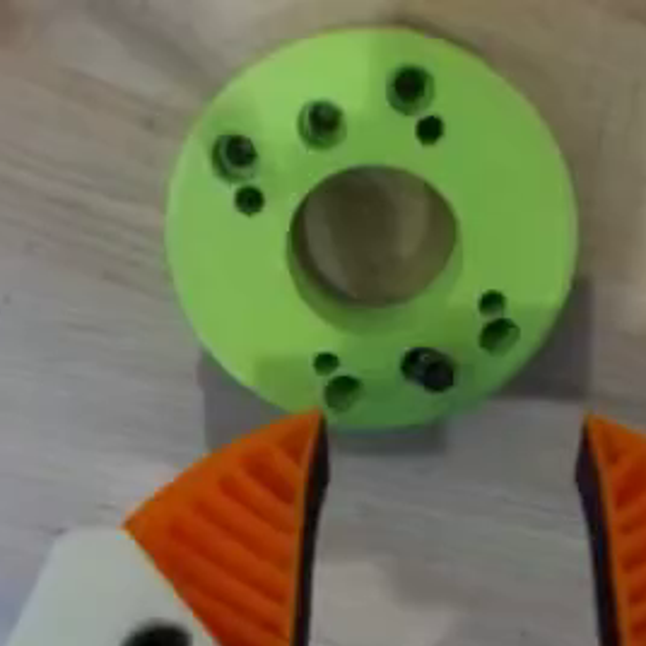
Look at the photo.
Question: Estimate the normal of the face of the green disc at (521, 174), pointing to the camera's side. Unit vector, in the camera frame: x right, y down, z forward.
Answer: (-0.03, 0.34, -0.94)

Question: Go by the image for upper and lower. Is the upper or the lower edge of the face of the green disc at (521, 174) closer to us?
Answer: Upper

